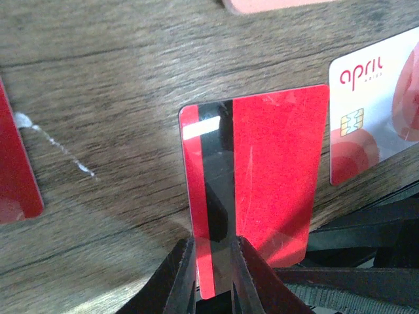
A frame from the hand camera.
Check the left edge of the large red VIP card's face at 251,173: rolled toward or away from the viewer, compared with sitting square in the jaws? toward
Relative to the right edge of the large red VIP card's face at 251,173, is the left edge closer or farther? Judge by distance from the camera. closer
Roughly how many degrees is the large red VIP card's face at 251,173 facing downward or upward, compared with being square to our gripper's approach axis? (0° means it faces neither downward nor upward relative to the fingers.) down by 1 deg
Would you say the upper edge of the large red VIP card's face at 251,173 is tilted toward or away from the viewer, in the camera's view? toward
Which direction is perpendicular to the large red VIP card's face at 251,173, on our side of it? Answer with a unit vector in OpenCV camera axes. x=0.36, y=0.40, z=-0.84
